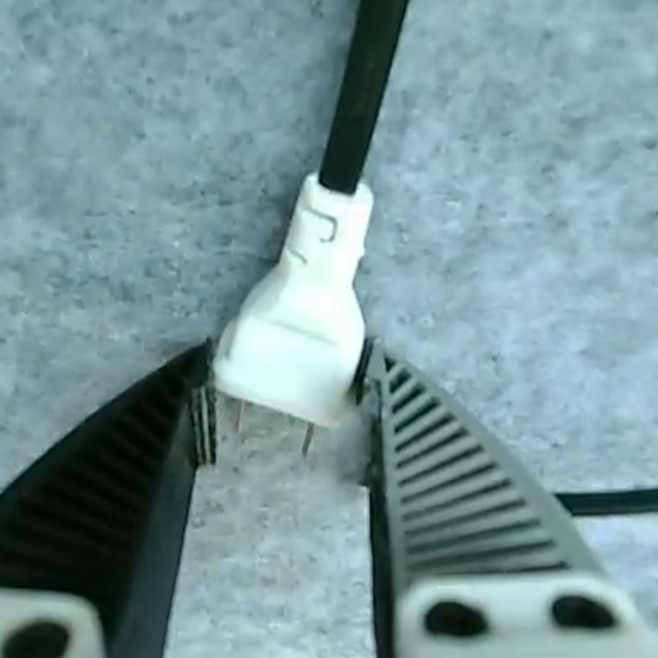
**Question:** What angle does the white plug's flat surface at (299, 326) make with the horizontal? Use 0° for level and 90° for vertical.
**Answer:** 3°.

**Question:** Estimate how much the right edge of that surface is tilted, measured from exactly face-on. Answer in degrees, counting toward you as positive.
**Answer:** 3

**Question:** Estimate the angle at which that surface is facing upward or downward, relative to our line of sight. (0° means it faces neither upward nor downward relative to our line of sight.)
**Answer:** 41° downward.

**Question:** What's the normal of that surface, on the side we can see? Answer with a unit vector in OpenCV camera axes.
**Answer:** x=-0.01, y=0.66, z=-0.75

